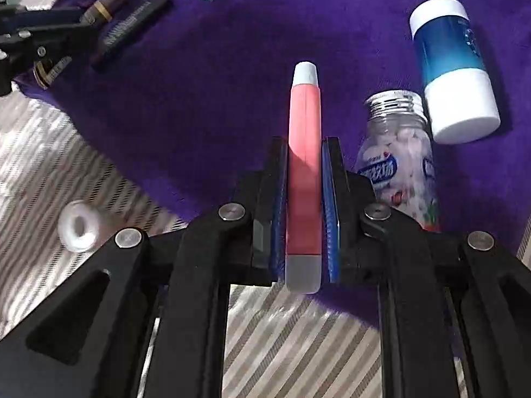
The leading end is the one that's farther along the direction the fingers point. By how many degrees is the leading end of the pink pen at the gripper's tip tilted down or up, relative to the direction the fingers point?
38 degrees up.
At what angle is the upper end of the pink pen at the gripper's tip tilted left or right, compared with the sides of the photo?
0 degrees.
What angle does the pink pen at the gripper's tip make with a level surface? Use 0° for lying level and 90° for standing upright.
5 degrees.
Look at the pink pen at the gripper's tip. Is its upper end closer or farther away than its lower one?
Farther away.
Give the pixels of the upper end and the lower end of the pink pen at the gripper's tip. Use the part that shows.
305,62 and 303,293
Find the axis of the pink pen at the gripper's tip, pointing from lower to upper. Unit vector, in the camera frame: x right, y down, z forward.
(0.06, -0.97, 0.24)
